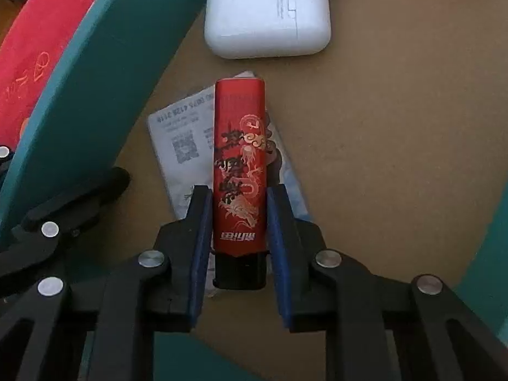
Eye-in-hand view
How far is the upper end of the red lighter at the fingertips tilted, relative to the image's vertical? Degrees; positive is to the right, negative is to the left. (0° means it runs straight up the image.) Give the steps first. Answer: Ends: upper [243, 77]; lower [236, 289]
Result: 2
